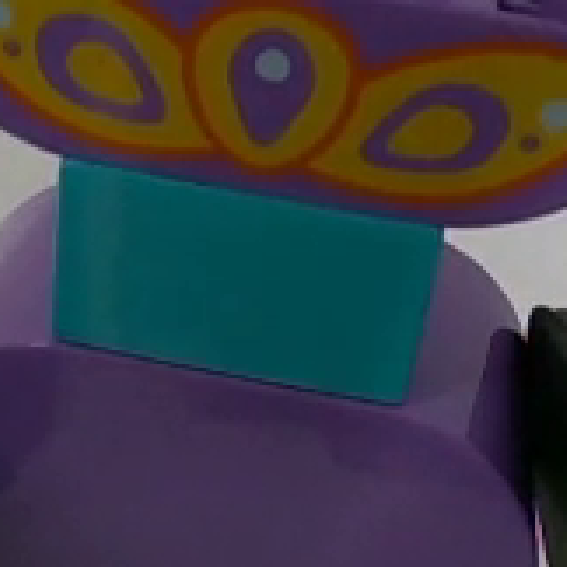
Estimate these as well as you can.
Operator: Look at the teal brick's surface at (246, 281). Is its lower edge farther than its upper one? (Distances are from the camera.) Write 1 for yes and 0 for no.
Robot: 1
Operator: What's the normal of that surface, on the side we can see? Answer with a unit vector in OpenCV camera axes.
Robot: [-0.13, 0.58, -0.80]
